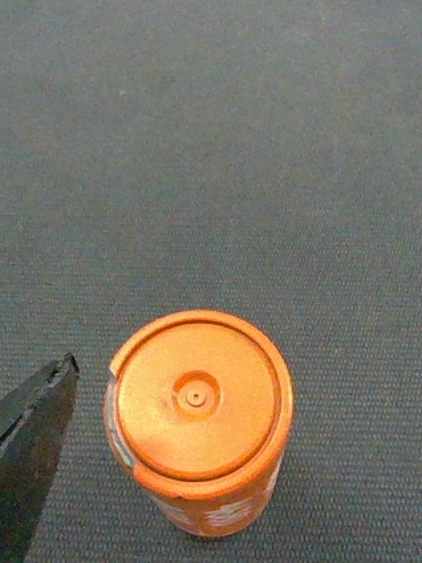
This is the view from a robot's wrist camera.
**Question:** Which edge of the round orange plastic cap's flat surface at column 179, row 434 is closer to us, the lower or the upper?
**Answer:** The lower edge.

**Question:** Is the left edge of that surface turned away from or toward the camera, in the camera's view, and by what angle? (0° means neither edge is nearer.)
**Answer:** Away from the camera by 5 degrees.

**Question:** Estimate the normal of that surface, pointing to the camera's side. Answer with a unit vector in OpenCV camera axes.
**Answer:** [-0.03, -0.53, -0.85]

